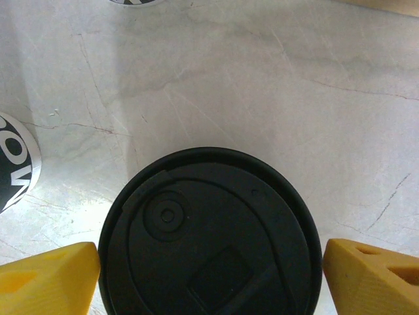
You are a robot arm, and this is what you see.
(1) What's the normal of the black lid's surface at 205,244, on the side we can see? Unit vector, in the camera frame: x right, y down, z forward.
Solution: (-0.07, -0.20, -0.98)
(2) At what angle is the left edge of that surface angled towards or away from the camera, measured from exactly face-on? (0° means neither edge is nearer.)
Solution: away from the camera by 5°
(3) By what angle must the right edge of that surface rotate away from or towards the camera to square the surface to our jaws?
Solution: turn it away from the camera by 4°
